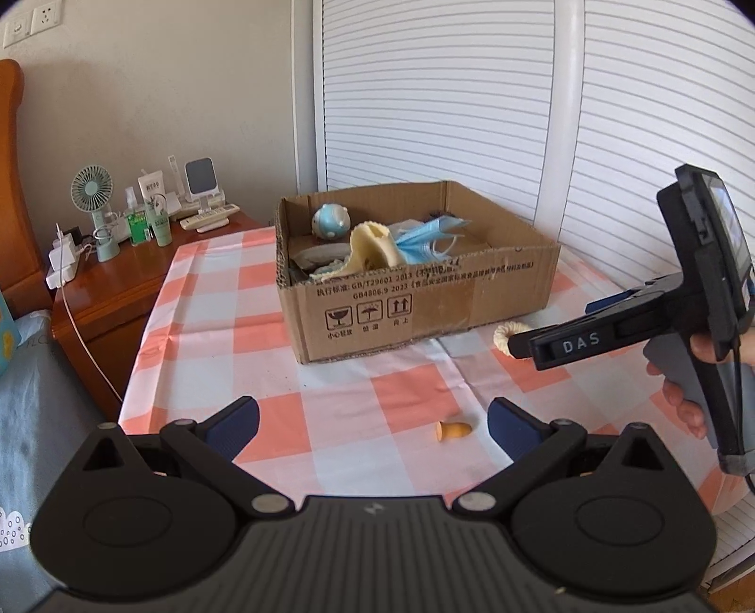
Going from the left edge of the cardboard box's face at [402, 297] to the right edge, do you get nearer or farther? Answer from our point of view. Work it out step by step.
Normal (right, down, forward): (0.28, 0.55, -0.79)
Result: farther
